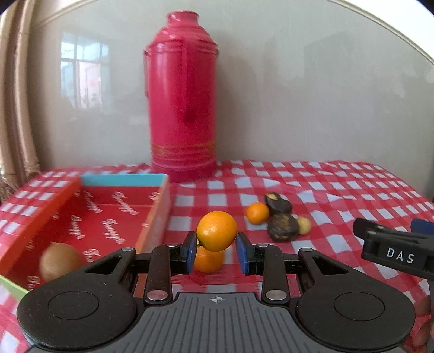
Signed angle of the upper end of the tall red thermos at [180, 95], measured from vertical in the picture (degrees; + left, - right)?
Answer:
1
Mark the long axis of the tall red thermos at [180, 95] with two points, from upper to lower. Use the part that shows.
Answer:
[181, 10] and [184, 182]
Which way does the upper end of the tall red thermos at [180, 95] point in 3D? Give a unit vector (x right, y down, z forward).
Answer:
x=0.02, y=-0.90, z=-0.44
